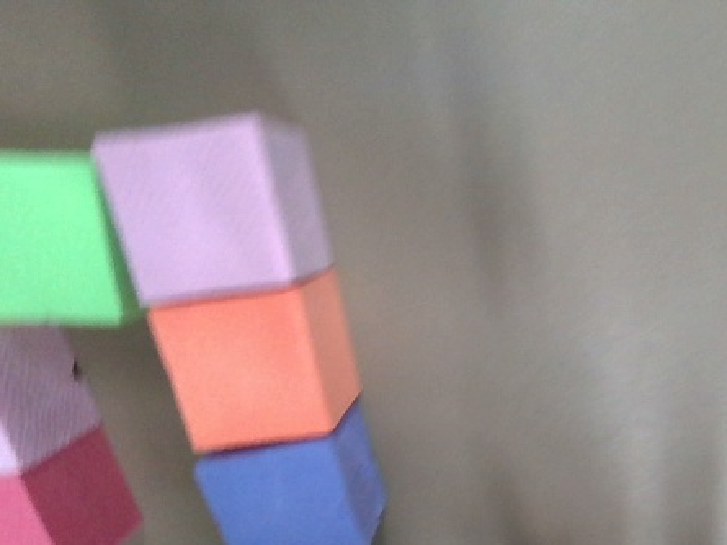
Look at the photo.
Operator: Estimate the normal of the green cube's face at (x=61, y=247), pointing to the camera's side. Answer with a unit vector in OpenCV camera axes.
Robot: x=-0.15, y=0.11, z=-0.98
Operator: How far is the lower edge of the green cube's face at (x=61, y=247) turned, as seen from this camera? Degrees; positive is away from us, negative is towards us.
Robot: 7
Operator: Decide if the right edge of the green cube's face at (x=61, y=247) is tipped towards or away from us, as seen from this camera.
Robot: towards
